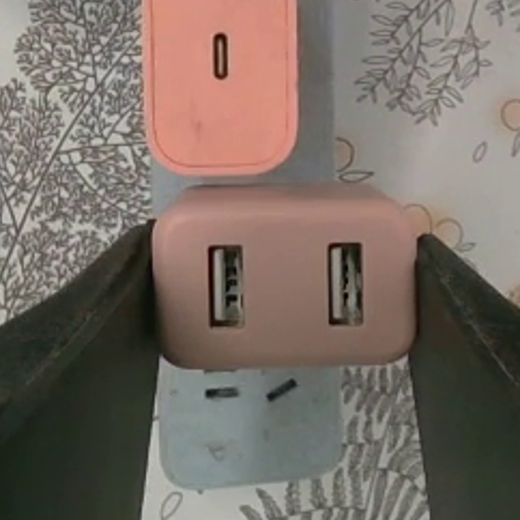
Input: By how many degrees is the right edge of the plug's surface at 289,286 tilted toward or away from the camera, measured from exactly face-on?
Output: 5 degrees away
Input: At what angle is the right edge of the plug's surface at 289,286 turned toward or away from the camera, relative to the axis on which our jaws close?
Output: 5 degrees away
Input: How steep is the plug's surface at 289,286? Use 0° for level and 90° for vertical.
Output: 5 degrees
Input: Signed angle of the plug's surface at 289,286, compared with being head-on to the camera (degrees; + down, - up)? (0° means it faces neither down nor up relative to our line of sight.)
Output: 9
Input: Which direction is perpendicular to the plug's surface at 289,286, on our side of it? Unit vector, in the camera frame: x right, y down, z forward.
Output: [0.04, 0.13, -0.99]
